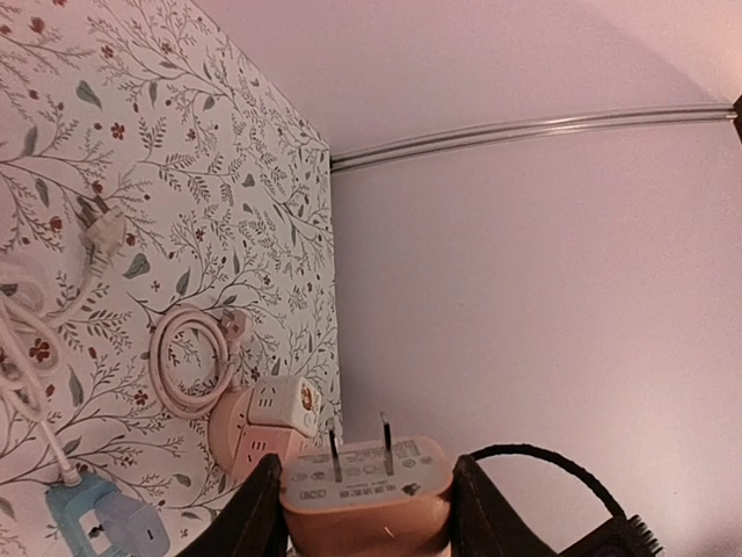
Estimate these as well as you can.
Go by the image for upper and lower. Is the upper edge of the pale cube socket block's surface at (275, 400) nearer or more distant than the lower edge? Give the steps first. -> Normal (right, down, forward): x=-0.31, y=-0.63, z=-0.71
Result: More distant.
